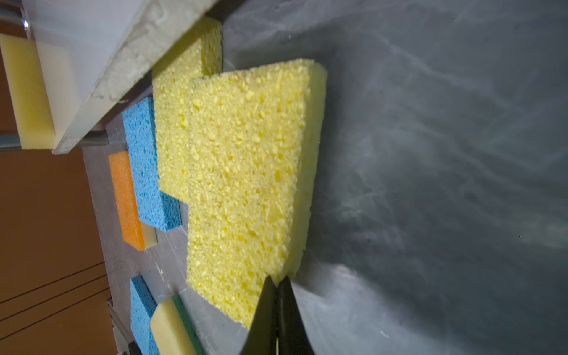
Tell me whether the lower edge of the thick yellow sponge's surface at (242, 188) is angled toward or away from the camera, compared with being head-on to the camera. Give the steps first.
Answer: Normal (right, down, forward): [-0.53, 0.13, -0.84]
Result: Away from the camera.
